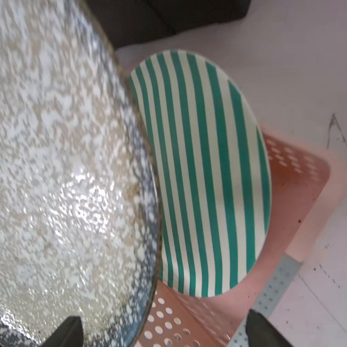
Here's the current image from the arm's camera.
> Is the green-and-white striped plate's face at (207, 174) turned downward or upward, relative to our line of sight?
Down
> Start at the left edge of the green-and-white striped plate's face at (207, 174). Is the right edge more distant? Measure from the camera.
No
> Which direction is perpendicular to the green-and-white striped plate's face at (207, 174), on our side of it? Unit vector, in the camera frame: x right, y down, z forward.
[-0.73, 0.16, -0.67]
